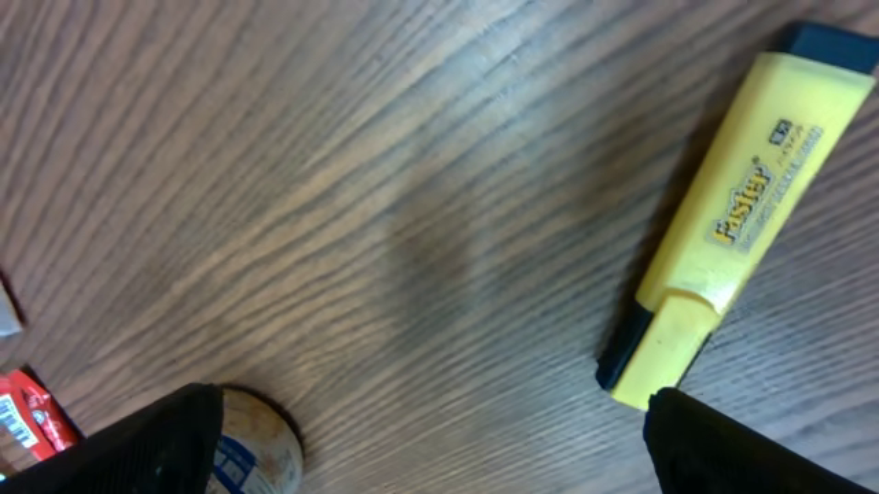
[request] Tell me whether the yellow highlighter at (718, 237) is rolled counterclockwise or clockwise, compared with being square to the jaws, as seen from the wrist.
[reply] CW.
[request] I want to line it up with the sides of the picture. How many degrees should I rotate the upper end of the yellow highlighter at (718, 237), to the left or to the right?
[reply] Turn it 30° left.
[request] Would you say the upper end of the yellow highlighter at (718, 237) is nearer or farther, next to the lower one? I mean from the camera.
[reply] Nearer.
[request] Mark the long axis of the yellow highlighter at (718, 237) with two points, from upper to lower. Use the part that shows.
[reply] (840, 27) and (623, 403)
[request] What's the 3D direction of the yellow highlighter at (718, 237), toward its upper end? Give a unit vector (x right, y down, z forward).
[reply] x=0.27, y=-0.88, z=-0.39
